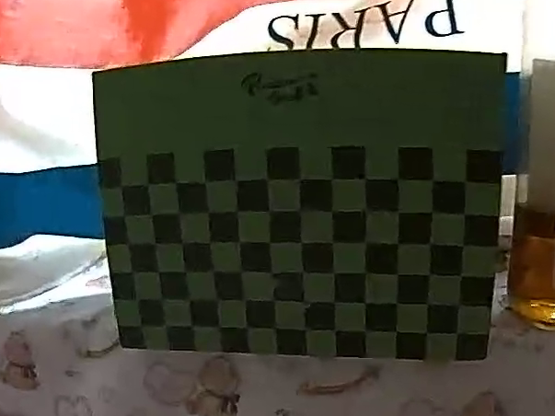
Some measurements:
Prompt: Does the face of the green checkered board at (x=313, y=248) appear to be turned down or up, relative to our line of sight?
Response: down

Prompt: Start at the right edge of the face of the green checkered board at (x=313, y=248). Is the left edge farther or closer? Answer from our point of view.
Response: farther

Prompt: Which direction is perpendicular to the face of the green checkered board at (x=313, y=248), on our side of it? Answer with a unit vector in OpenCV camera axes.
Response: [-0.21, 0.21, -0.95]

